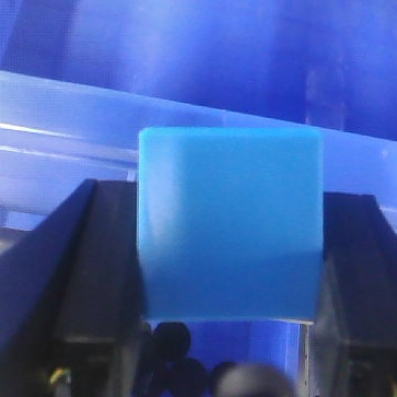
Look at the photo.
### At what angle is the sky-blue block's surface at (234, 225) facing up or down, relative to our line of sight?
Down by 12 degrees.

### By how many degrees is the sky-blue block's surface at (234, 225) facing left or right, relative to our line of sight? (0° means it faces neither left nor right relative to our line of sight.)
Right by 4 degrees.

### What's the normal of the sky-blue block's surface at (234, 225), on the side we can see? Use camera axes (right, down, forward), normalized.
[0.01, 0.15, -0.99]

